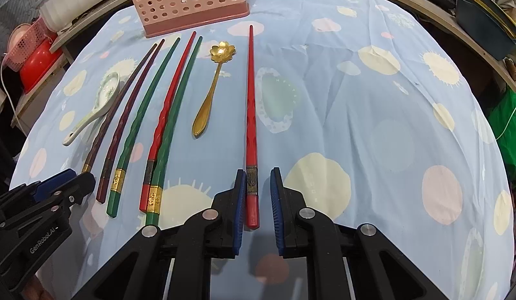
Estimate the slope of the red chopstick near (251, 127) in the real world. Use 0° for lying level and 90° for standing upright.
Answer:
2°.
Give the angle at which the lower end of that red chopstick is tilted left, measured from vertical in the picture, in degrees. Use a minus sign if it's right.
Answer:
0
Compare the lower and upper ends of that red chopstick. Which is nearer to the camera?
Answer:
The lower end.
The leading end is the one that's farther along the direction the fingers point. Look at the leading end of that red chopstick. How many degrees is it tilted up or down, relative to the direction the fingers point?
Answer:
39° up.
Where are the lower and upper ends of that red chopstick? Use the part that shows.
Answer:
(252, 229) and (251, 24)
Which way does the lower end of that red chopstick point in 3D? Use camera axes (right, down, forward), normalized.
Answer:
[0.03, 0.87, -0.49]
